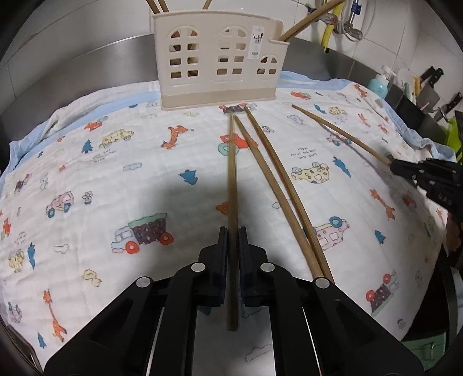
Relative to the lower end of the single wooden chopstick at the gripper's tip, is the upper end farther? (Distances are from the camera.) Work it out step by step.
Ends: upper <231, 111>; lower <234, 331>
Axis, lower to upper (right, down, forward): x=-0.01, y=-0.80, z=0.60
Result: yes
